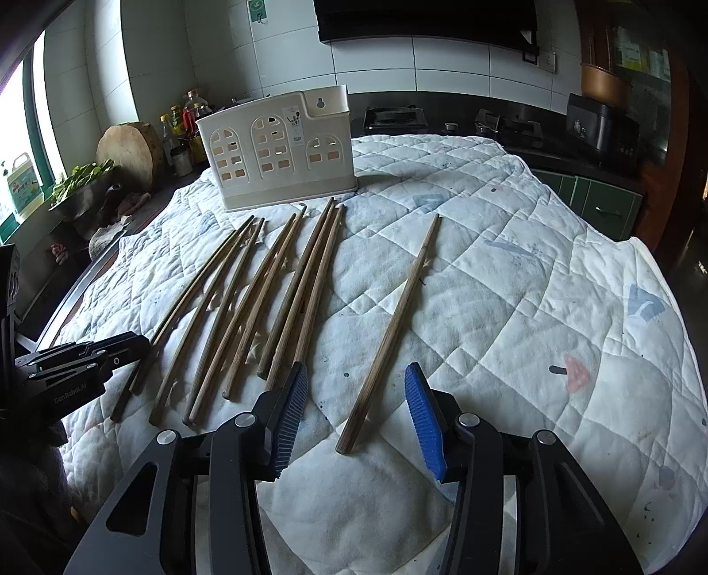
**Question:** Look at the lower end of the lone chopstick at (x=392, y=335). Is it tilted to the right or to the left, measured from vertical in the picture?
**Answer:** to the left

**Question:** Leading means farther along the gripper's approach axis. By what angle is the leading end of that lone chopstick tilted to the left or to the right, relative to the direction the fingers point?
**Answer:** 27 degrees to the right

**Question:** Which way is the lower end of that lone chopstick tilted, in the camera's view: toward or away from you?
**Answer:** toward me

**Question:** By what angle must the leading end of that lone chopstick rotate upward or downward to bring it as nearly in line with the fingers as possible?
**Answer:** turn it 33 degrees downward

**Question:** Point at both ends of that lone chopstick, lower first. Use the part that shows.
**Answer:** (x=340, y=453) and (x=437, y=213)

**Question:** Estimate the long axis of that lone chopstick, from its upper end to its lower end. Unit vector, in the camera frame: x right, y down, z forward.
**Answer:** x=-0.39, y=0.65, z=-0.65

